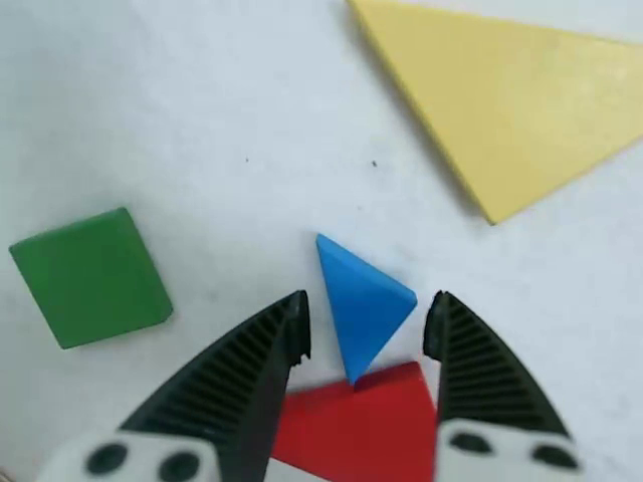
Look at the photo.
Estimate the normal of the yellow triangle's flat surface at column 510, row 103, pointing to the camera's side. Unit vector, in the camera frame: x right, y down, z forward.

(-0.08, 0.27, -0.96)

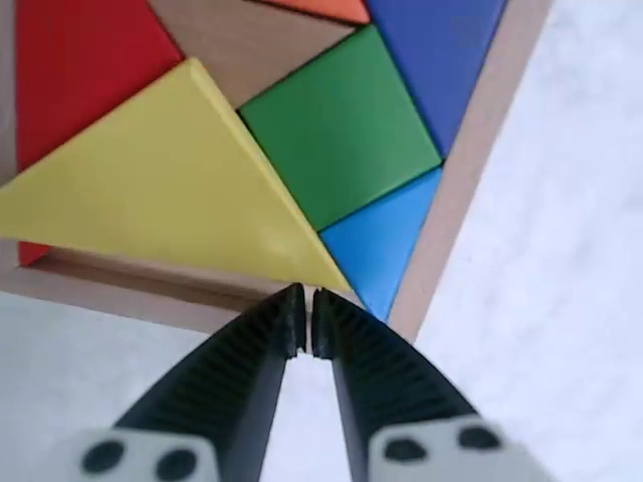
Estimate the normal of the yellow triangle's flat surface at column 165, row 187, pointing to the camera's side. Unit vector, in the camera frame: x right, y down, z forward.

(-0.03, 0.47, -0.88)

